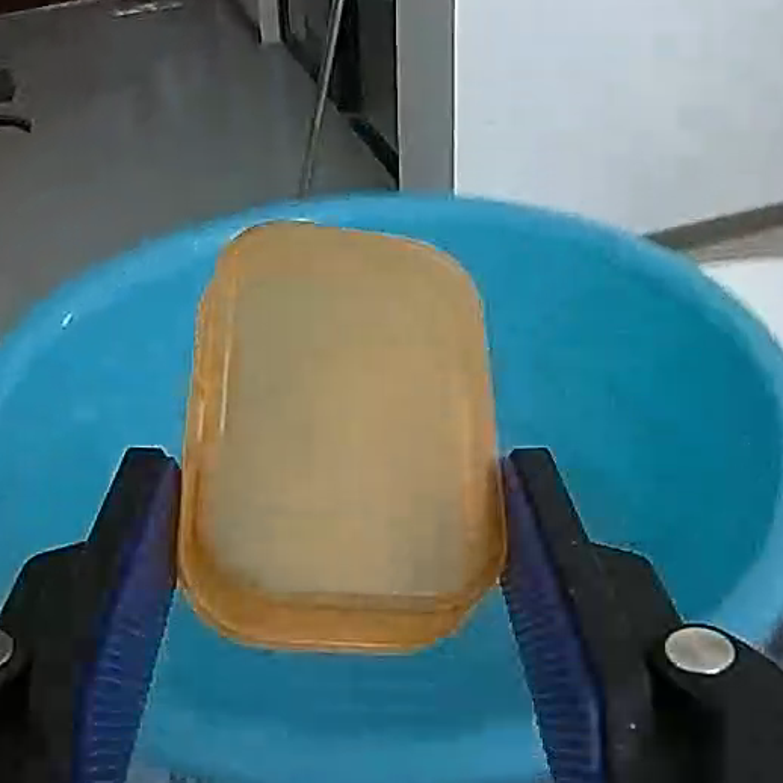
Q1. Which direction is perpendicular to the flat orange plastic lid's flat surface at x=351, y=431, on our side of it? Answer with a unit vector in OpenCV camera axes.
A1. x=0.24, y=-0.48, z=-0.84

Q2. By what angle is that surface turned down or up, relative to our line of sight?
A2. up by 27°

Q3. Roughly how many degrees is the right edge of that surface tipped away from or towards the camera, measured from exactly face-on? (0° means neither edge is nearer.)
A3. away by 13°

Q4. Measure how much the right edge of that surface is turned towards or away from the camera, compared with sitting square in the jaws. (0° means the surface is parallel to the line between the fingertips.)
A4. away by 10°

